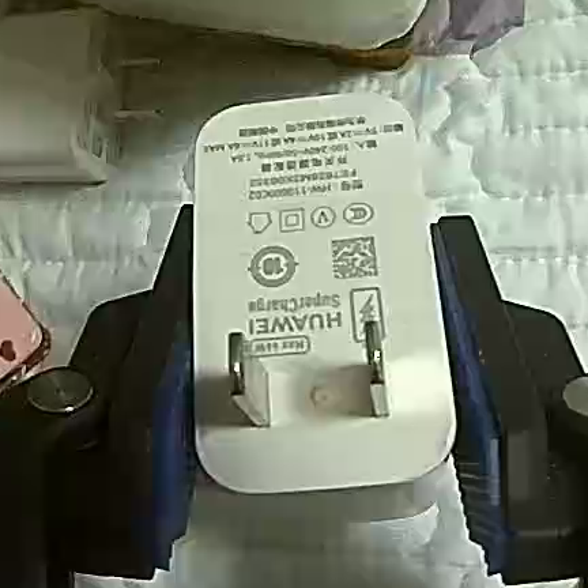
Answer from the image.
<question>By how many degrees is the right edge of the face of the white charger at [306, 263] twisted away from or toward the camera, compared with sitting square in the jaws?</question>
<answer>Toward the camera by 6°.</answer>
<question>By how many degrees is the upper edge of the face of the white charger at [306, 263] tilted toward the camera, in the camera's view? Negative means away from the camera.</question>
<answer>-24</answer>
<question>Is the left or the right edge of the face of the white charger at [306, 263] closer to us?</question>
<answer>The right edge.</answer>
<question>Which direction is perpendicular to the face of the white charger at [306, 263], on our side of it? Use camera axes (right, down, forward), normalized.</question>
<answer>(-0.14, -0.37, -0.92)</answer>
